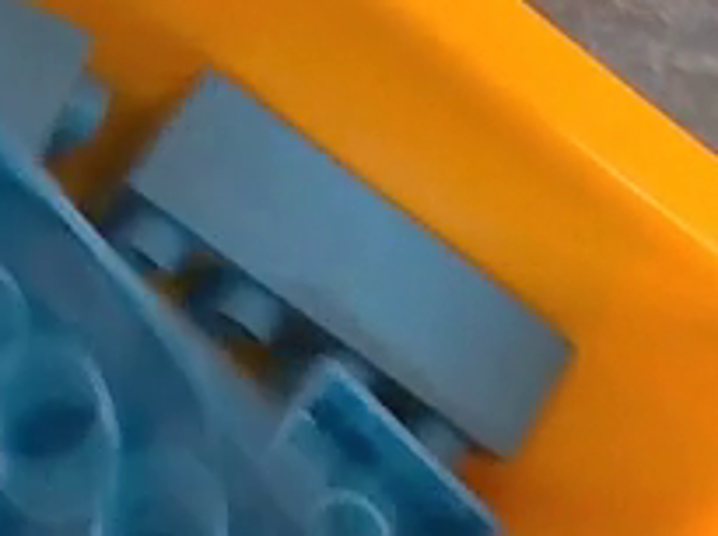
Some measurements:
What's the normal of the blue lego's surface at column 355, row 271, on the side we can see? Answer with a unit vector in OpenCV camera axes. x=0.33, y=-0.04, z=-0.94
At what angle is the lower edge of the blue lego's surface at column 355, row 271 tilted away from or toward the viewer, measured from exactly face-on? toward the viewer by 2 deg
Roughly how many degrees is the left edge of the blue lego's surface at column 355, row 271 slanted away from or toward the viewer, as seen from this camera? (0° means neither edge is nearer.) toward the viewer by 19 deg
